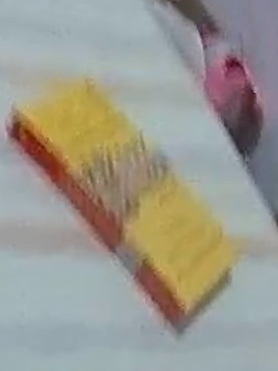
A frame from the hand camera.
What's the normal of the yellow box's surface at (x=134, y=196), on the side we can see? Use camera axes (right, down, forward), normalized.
x=0.54, y=-0.61, z=-0.58
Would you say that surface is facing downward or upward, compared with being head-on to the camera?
up
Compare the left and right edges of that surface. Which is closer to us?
left
